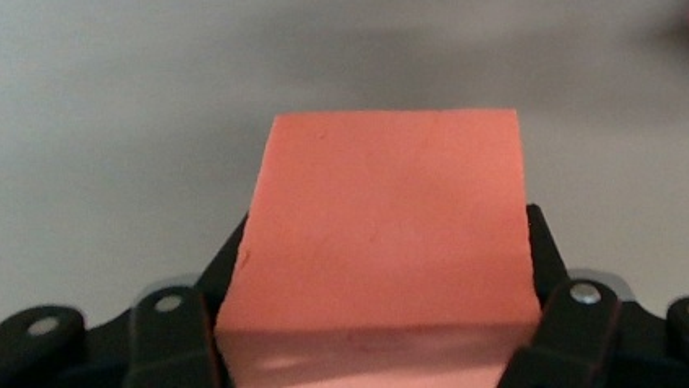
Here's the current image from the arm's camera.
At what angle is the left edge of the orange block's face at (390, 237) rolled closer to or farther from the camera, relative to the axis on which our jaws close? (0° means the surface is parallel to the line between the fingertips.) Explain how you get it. Normal (right, down, forward): (-0.09, -0.68, -0.73)
Line between the fingertips: (0.99, 0.01, -0.14)
Result: 0°
